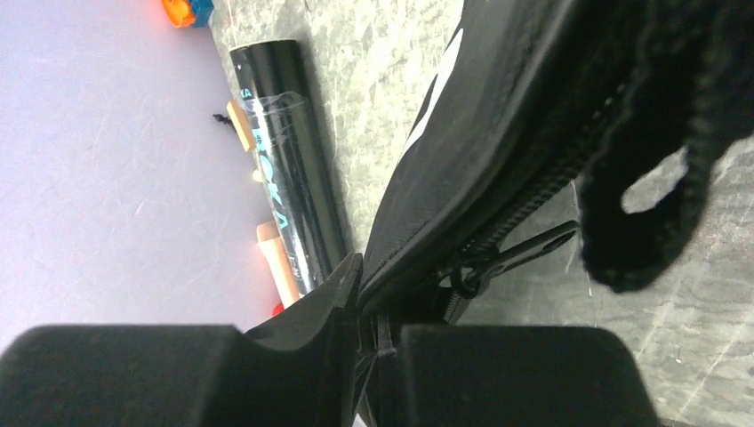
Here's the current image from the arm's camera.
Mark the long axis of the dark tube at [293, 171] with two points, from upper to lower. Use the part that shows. [257, 43] and [327, 287]
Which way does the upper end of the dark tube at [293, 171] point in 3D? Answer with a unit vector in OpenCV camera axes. x=-0.20, y=-0.92, z=-0.34
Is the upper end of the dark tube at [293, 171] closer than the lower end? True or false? True
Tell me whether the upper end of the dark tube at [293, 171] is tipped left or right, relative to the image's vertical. Left
